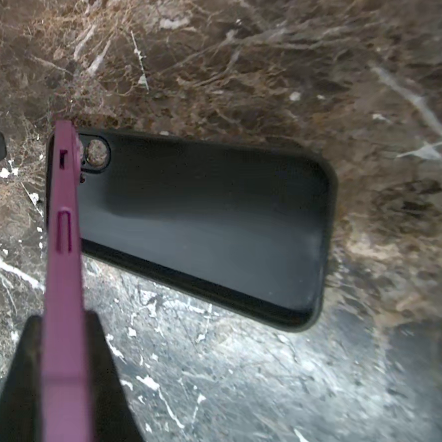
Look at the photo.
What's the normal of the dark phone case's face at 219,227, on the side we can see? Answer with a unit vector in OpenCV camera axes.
x=-0.23, y=0.20, z=-0.95

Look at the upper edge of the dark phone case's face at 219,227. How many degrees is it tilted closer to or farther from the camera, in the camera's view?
closer to the camera by 13°

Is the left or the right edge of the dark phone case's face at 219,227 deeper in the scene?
the left edge

